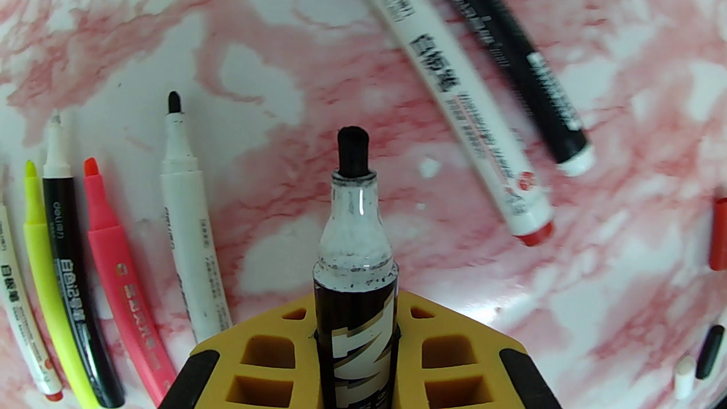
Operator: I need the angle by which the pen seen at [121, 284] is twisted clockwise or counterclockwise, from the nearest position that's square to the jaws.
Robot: Counterclockwise by 16°
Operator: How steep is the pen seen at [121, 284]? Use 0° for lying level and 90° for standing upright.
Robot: 2°
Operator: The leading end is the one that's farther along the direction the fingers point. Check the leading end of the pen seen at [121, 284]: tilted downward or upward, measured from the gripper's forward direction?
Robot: Upward
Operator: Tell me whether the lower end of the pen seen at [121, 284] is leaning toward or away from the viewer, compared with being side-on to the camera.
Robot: Away from the viewer
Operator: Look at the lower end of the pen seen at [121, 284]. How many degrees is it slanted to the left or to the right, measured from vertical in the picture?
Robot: To the right by 18°
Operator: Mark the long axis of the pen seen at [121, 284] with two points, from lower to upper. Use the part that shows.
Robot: [172, 401] and [91, 158]
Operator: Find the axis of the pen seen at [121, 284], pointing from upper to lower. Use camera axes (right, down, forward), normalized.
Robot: x=0.23, y=0.96, z=0.12
